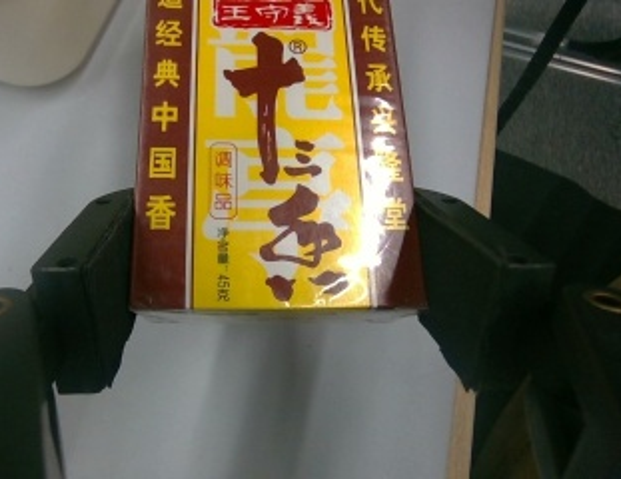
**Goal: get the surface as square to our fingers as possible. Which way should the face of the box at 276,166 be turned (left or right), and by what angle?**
Turn it left by 3 deg

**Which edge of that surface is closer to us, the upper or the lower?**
Lower

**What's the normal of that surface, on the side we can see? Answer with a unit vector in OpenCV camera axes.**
(0.19, -0.26, -0.95)

